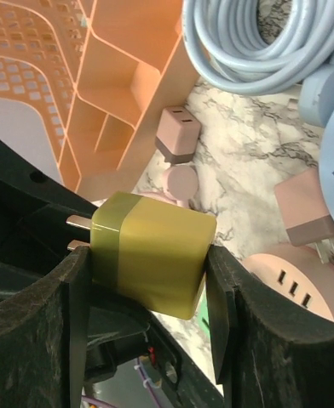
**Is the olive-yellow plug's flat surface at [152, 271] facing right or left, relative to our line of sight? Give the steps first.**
Normal (right, down, forward): x=-0.22, y=0.46, z=-0.86
Result: left

